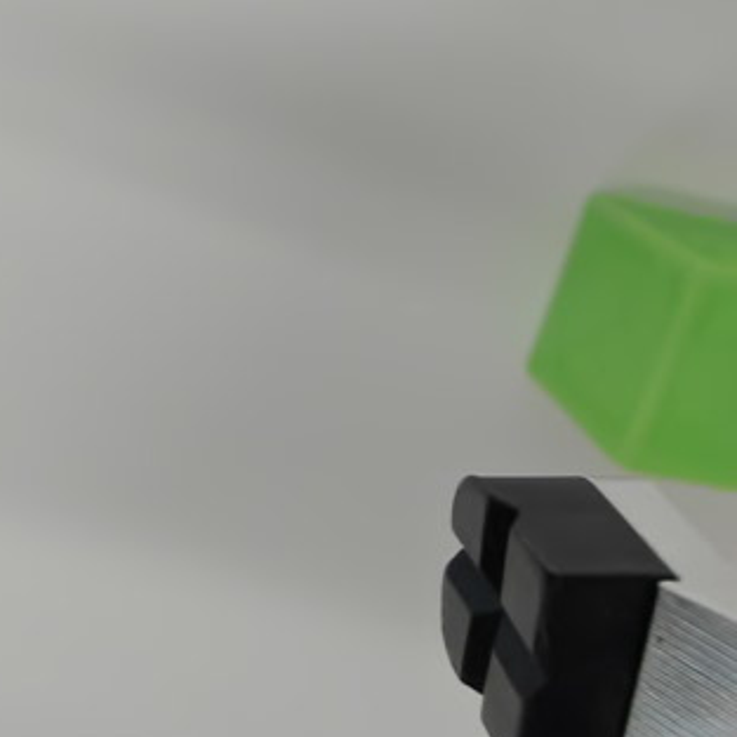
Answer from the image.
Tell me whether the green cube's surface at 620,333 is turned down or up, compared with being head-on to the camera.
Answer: Up
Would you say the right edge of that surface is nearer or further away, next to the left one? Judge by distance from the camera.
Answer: Nearer
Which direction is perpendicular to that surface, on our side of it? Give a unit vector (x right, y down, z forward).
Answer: [-0.90, -0.17, -0.41]
